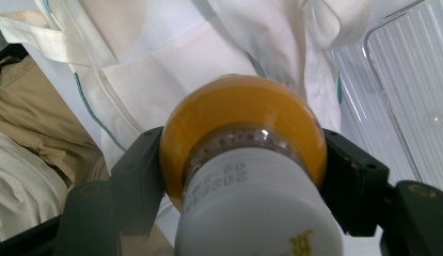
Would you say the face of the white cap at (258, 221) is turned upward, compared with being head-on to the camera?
No.
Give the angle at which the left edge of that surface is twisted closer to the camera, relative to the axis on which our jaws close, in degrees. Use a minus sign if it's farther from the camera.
-2
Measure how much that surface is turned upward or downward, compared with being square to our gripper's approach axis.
Up by 12°.
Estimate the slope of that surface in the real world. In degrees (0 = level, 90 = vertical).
7°.
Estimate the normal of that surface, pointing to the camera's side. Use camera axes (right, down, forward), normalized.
[-0.01, 0.11, -0.99]
